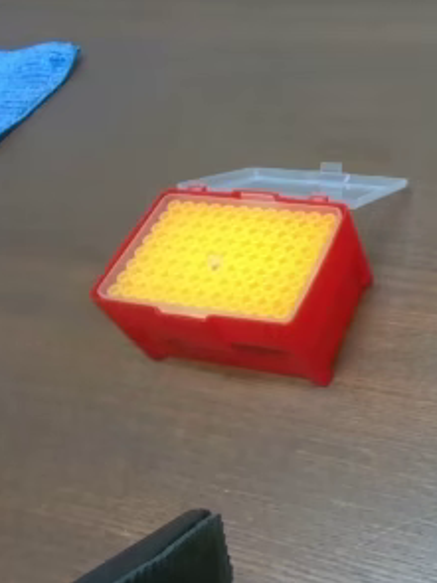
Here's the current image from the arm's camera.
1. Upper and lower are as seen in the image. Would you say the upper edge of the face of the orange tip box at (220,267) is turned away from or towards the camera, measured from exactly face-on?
Away
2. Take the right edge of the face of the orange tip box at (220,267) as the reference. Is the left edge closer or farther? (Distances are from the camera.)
Farther
